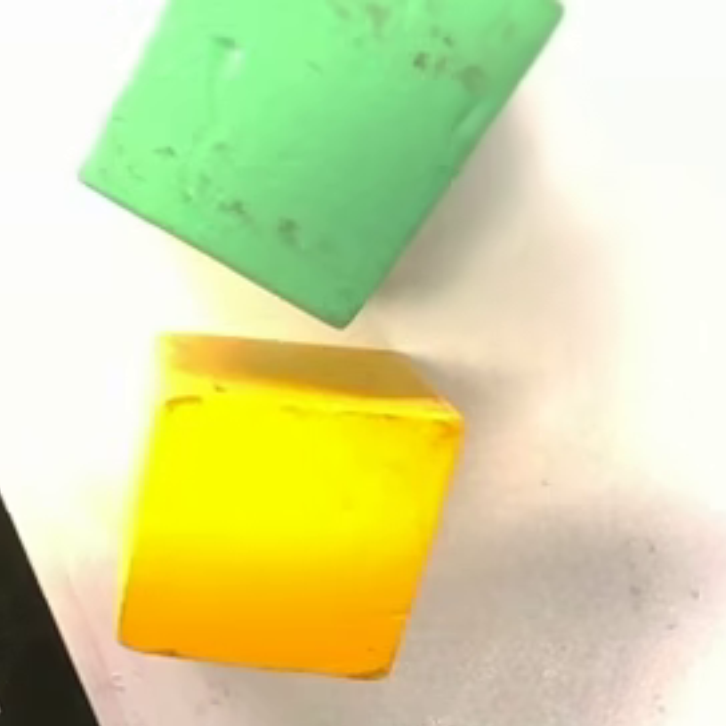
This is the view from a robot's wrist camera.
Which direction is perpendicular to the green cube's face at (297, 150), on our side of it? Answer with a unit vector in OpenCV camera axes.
x=0.18, y=0.23, z=-0.95
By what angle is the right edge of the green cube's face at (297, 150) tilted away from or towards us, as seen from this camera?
away by 7°
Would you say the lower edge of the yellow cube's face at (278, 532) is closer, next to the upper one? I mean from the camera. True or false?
false
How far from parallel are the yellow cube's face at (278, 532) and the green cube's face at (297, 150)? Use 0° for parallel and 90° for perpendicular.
0°
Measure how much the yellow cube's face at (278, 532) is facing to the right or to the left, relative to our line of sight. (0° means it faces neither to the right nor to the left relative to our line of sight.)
right by 7°
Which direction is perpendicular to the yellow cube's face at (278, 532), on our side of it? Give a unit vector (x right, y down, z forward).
x=0.19, y=0.23, z=-0.95
